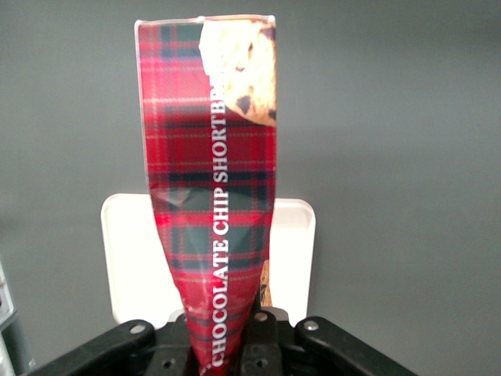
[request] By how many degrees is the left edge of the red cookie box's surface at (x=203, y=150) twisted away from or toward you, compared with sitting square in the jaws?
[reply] 0°
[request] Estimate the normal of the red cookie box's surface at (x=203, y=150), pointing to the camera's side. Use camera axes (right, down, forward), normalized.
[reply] (0.00, 0.06, -1.00)
